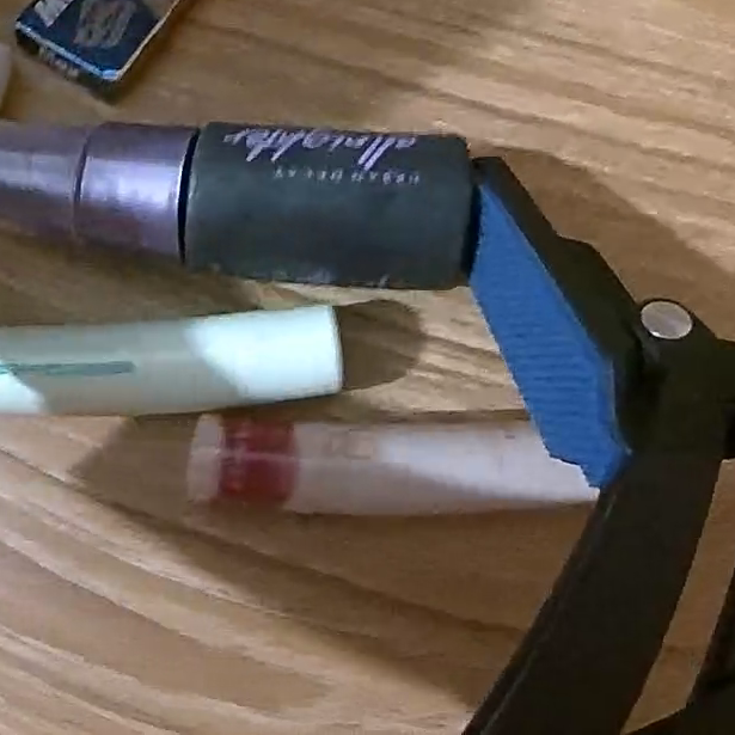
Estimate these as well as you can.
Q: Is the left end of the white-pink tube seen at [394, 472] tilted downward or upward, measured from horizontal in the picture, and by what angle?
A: Up by 1°
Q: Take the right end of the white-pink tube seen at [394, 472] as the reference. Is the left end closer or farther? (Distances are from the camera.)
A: Closer
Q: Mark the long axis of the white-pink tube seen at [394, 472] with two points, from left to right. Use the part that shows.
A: [188, 456] and [599, 462]
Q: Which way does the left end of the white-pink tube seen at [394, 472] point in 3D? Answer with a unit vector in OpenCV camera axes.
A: x=-0.99, y=-0.07, z=-0.14
